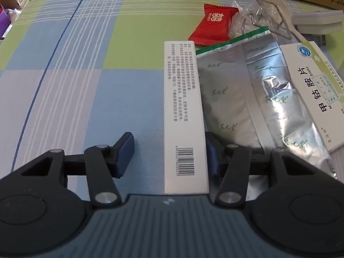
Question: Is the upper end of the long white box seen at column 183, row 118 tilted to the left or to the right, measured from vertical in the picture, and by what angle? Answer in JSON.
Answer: {"direction": "left", "degrees": 1}

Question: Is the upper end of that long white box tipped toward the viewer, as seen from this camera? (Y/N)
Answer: N

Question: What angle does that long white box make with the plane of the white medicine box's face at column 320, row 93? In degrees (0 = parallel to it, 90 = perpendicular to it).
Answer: 1 deg

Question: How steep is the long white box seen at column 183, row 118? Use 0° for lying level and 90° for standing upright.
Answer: 1 deg

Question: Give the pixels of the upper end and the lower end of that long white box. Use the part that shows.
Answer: column 181, row 40 and column 184, row 194

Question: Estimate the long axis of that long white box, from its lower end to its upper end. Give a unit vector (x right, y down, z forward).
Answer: x=0.01, y=-0.91, z=0.41

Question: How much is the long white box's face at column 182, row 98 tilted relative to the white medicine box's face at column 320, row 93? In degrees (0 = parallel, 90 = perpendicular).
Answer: 1 deg

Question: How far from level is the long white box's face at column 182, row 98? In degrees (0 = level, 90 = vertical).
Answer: 2 deg

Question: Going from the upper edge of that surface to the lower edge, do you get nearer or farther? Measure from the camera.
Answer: nearer

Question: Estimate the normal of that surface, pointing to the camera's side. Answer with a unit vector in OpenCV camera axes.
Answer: x=-0.03, y=-0.39, z=-0.92

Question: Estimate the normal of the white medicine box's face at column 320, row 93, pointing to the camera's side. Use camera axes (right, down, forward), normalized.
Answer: x=-0.01, y=-0.40, z=-0.92

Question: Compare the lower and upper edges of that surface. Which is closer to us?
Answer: lower

